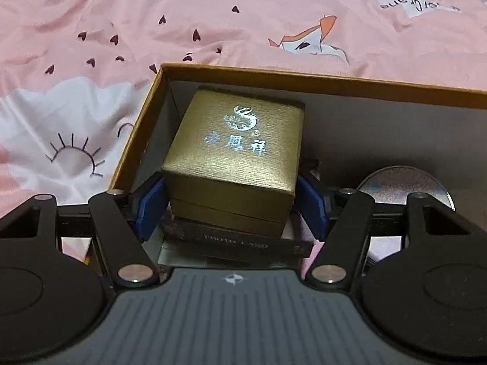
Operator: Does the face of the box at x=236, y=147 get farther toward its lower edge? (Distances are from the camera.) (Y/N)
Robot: N
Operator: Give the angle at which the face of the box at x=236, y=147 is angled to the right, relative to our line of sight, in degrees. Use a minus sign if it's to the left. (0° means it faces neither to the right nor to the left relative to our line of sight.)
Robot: 2
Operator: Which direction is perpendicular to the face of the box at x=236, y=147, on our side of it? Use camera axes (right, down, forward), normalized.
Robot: (0.04, -0.50, -0.86)
